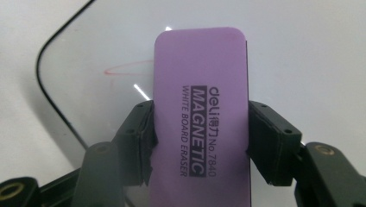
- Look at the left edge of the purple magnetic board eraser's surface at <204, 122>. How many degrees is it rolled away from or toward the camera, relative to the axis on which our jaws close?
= away by 9 degrees
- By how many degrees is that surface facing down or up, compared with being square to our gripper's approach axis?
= up by 26 degrees
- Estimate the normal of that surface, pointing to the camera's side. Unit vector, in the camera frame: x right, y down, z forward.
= [-0.14, -0.14, -0.98]
